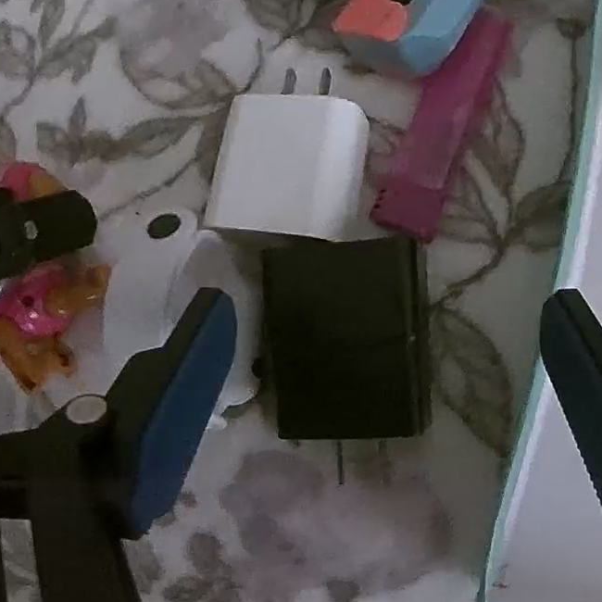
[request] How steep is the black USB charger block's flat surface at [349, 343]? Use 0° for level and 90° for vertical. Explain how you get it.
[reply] Normal (right, down, forward): x=-0.35, y=0.07, z=-0.93
Up: x=-0.31, y=-0.12, z=-0.94
Result: 11°
